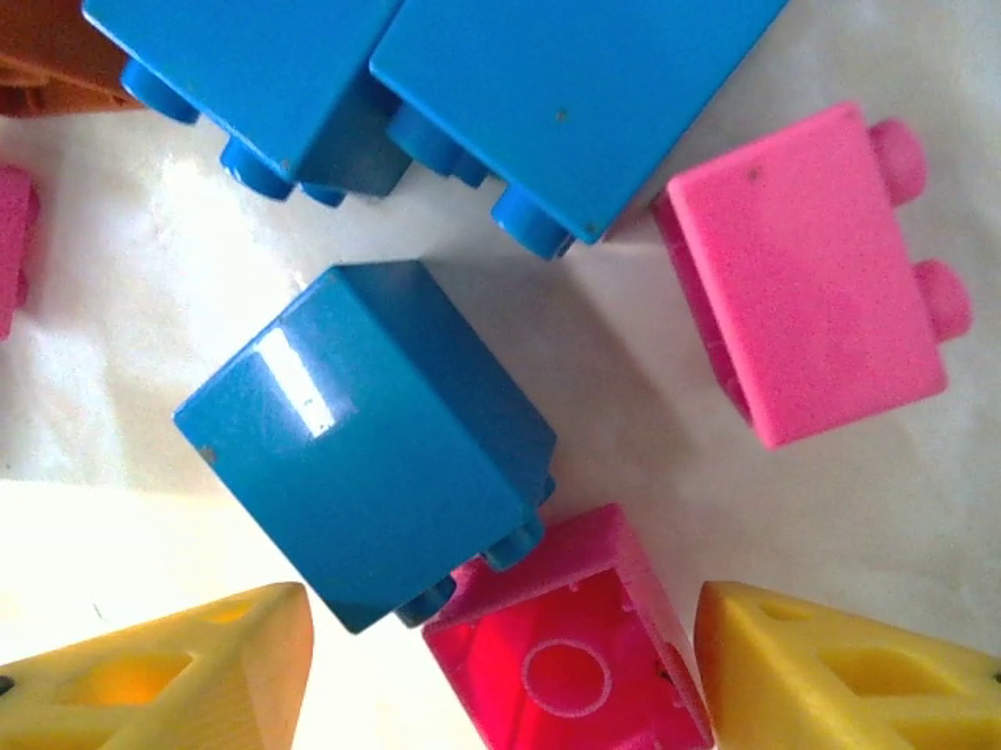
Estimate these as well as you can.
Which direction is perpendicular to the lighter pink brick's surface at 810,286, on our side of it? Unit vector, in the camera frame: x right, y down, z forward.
[-0.17, 0.19, -0.97]

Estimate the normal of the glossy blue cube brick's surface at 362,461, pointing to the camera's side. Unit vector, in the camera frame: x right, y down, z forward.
[-0.18, 0.21, -0.96]

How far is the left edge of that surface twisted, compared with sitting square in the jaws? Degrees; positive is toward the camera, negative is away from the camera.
-10

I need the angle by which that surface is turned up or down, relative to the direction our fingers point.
up by 13 degrees

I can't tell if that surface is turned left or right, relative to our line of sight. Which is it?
left

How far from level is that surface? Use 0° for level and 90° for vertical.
1 degree

